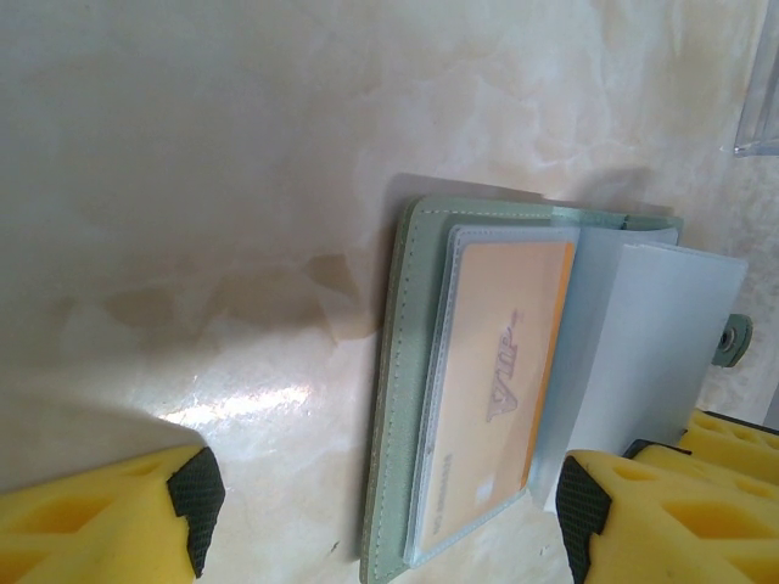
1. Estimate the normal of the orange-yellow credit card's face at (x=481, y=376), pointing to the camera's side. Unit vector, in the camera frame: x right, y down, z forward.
[0.65, 0.24, -0.72]
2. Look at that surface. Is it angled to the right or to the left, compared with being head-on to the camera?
right
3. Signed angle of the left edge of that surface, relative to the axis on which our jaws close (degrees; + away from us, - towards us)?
-40
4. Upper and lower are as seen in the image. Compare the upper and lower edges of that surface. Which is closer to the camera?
upper
